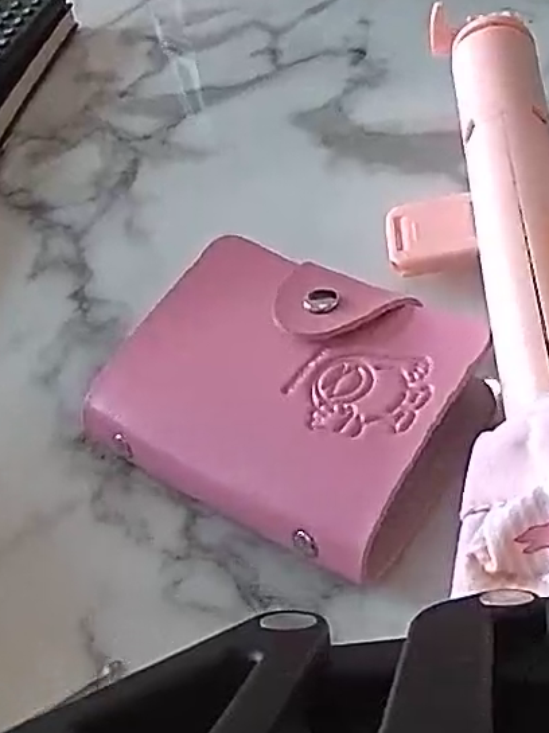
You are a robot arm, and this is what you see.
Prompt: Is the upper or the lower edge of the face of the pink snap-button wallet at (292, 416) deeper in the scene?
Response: the upper edge

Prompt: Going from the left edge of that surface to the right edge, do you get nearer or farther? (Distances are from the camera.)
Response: nearer

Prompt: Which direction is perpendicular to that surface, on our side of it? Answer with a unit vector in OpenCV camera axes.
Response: [-0.28, -0.64, -0.72]

